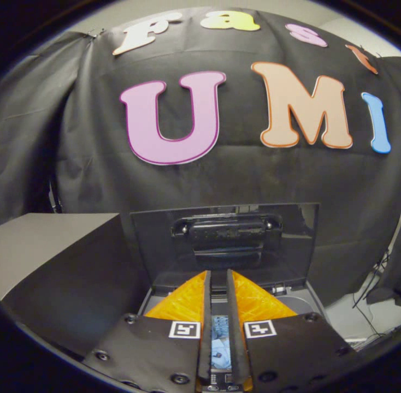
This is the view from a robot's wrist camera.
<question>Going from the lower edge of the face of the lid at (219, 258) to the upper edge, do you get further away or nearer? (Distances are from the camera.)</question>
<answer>nearer</answer>
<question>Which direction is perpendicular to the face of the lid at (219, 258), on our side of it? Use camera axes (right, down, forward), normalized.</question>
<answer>[-0.10, 0.22, -0.97]</answer>
